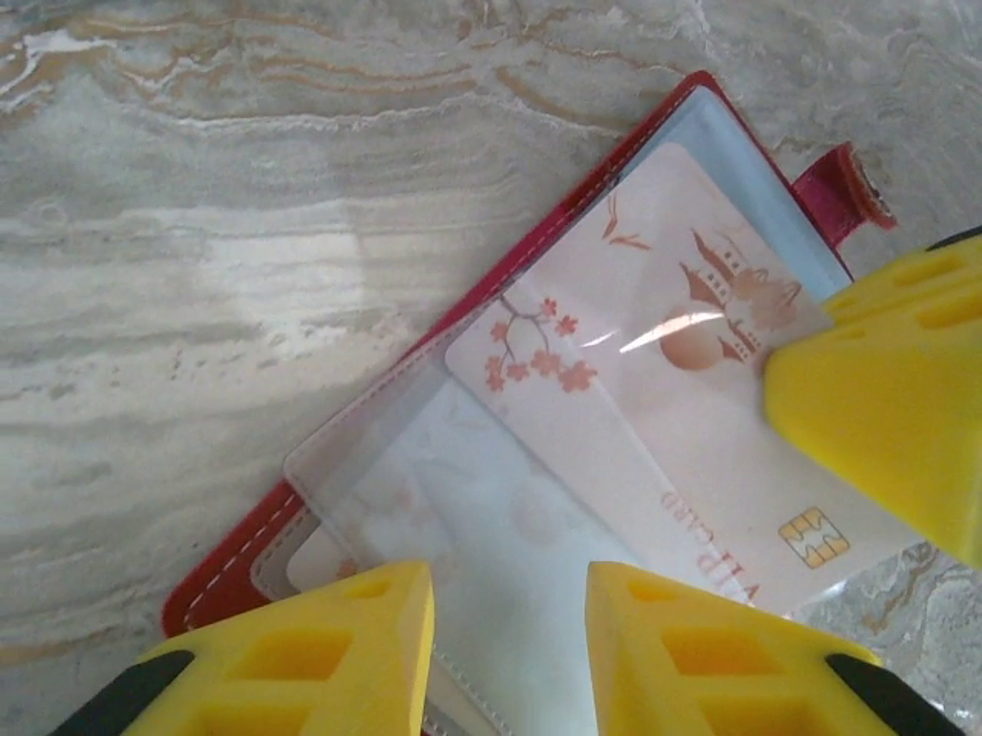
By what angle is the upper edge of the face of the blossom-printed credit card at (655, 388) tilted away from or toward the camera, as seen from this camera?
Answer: toward by 8 degrees
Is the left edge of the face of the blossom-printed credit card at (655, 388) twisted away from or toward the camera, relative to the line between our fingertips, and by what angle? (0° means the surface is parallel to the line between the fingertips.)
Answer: away by 2 degrees
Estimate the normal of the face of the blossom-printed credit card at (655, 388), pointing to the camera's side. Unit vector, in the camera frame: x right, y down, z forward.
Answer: x=-0.06, y=0.10, z=-0.99
